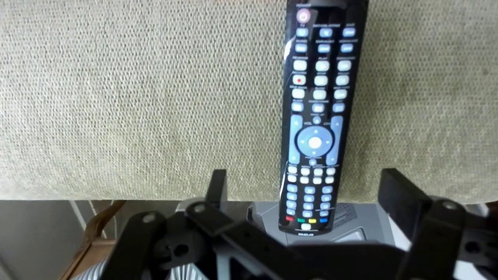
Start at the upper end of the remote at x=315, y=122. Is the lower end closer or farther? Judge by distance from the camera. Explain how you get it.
Ends: lower x=301, y=235; upper x=330, y=0
Axis, upper to lower (right, down, forward): (0.01, 0.87, 0.50)
Result: Farther.
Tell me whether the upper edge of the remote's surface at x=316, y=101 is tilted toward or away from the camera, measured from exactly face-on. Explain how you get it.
Normal (right, down, forward): (-0.04, 0.50, -0.87)
Result: Toward.
